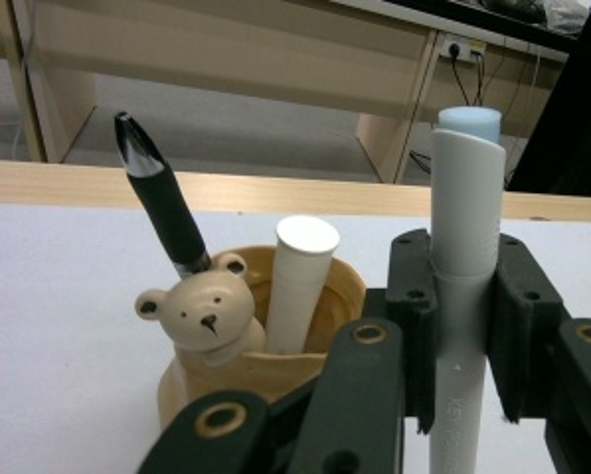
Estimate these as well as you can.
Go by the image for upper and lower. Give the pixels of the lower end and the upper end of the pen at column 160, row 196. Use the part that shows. column 197, row 272 and column 118, row 113
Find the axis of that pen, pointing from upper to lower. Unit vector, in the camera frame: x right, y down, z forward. (0.16, 0.71, 0.68)
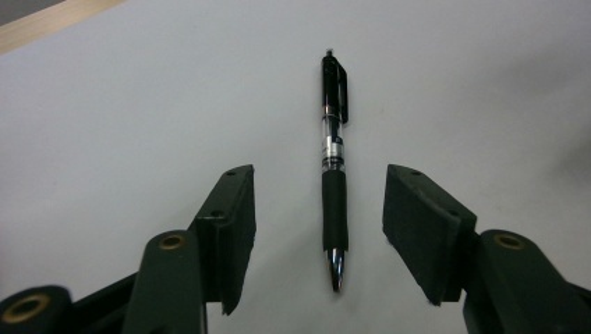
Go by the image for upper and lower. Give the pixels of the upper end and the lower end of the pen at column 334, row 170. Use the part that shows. column 333, row 50 and column 335, row 291
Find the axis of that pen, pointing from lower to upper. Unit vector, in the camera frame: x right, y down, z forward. (0.06, -0.84, 0.53)
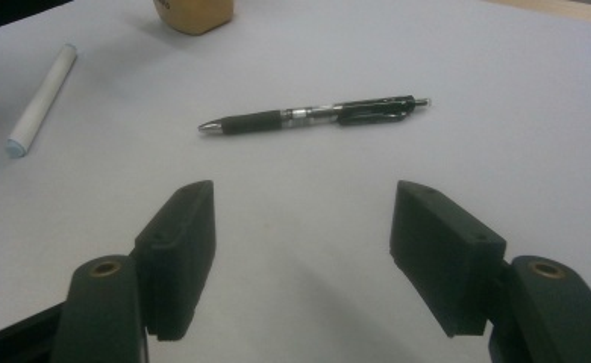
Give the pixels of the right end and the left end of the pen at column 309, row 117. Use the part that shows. column 429, row 104 and column 199, row 129
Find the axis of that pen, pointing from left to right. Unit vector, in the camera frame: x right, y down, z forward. (0.99, -0.10, 0.02)
